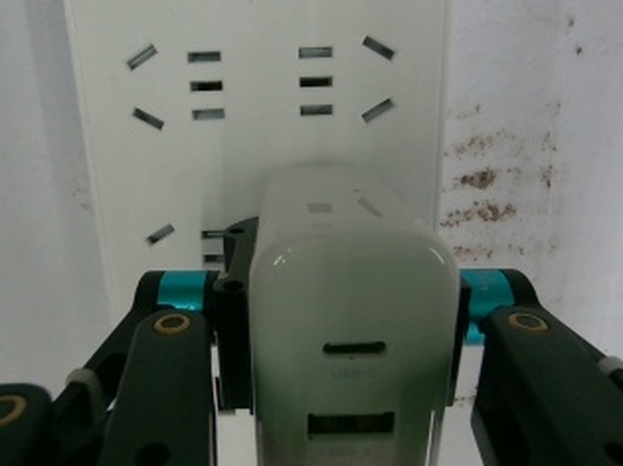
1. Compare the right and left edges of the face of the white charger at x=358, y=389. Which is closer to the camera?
left
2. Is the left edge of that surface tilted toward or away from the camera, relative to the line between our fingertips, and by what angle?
toward by 1 degree
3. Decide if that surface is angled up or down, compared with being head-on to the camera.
down
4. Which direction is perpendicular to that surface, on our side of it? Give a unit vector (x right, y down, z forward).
[0.09, 0.30, -0.95]
